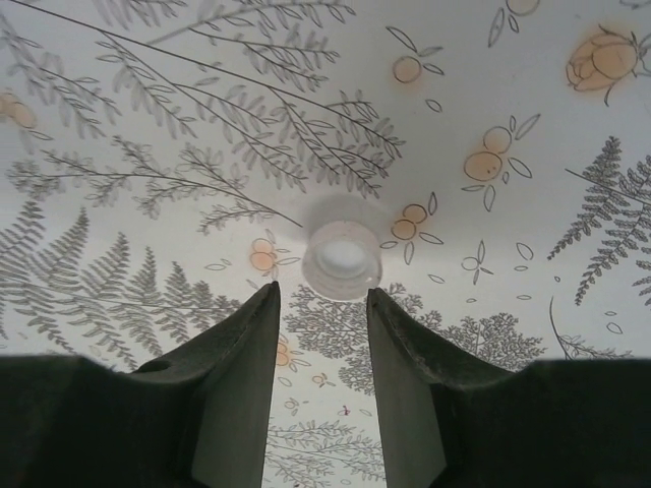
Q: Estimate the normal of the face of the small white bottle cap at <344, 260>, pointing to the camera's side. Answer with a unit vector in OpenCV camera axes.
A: [-0.06, 0.50, -0.86]
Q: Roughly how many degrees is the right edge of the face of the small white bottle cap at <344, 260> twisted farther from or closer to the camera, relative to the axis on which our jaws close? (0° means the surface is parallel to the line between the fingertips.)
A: 3° closer
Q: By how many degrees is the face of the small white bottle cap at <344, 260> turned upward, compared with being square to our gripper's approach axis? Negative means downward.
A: 20
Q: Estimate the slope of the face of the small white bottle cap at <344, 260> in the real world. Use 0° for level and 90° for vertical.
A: 3°
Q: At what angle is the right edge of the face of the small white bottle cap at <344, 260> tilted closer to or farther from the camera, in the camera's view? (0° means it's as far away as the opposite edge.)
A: 1° closer
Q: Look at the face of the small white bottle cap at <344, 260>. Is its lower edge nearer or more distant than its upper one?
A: more distant
